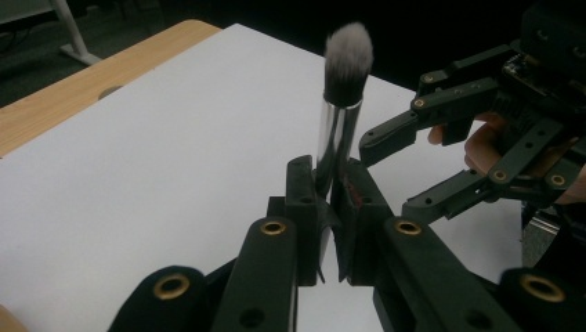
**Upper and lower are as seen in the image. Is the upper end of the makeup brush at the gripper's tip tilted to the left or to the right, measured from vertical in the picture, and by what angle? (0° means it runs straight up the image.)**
11° to the right

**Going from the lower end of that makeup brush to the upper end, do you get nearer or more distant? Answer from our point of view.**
nearer

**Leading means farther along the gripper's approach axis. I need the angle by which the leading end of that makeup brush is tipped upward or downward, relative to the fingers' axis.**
63° downward

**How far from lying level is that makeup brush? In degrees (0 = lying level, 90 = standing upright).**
84°

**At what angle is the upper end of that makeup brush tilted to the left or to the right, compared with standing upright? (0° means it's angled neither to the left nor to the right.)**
6° to the left

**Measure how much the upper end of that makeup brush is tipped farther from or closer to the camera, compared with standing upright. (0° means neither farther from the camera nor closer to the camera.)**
3° farther from the camera

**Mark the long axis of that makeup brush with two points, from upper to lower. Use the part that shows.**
(357,22) and (324,197)

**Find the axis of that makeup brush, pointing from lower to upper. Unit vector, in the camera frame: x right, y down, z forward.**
[0.05, -0.71, -0.71]

